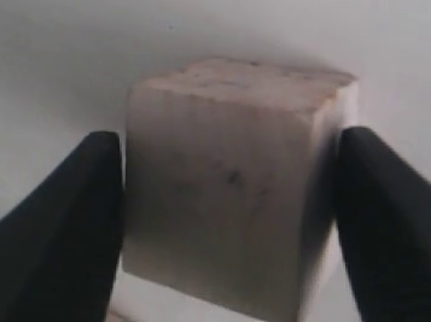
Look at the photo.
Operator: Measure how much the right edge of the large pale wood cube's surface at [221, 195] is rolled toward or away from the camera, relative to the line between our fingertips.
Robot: Toward the camera by 24 degrees.
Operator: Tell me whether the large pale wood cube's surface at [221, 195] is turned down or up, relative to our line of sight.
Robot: Down.
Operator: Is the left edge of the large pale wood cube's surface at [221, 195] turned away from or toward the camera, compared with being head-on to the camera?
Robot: Away from the camera.
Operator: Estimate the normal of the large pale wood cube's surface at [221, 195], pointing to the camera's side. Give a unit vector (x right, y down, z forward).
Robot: [-0.41, 0.28, -0.87]
